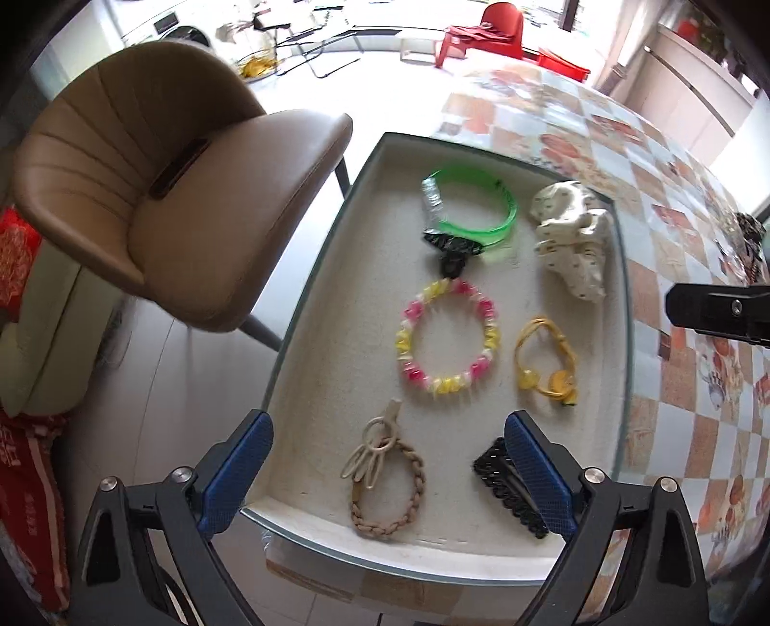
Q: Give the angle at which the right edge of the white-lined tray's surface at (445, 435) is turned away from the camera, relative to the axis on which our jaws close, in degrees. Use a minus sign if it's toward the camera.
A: -3
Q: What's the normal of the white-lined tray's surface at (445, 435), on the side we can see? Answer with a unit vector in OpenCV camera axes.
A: (-0.05, -0.35, -0.94)
